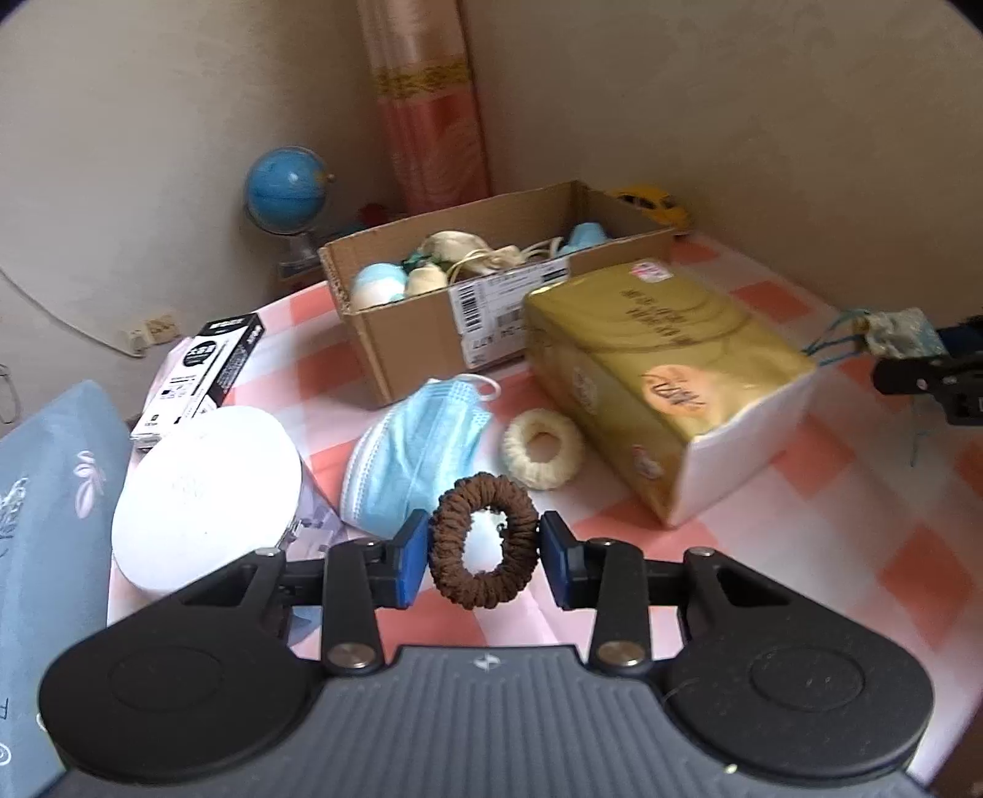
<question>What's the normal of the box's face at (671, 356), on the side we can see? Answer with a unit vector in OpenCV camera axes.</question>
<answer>(-0.13, -0.72, -0.68)</answer>
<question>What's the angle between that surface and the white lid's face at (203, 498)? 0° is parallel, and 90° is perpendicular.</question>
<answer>3 deg</answer>
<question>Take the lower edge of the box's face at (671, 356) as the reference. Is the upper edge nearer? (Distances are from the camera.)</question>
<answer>no</answer>
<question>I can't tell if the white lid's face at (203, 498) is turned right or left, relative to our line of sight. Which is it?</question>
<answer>left</answer>
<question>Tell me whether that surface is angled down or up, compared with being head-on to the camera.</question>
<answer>up</answer>
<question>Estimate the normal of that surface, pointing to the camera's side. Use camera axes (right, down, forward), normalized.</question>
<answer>(-0.07, -0.72, -0.69)</answer>
